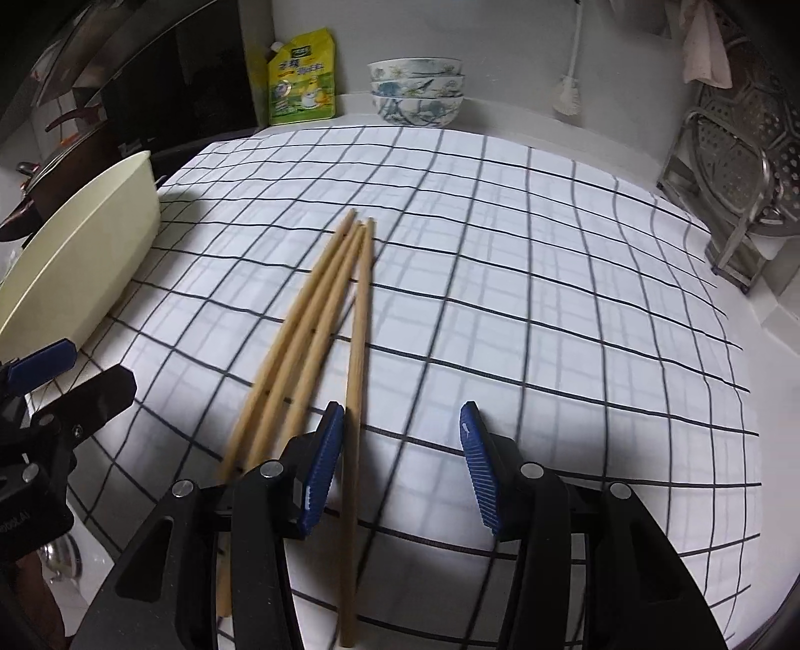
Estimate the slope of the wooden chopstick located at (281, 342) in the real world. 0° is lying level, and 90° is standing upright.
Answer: 1 degree
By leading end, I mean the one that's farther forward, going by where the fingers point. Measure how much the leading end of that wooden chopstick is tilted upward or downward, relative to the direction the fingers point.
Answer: 42 degrees up
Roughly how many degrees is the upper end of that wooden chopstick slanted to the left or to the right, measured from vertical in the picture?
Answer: 26 degrees right
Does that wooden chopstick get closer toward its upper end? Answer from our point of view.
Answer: no
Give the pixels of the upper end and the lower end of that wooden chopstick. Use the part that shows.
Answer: (355, 210) and (224, 482)
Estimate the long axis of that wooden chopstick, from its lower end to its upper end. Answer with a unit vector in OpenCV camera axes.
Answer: (0.23, -0.79, 0.57)
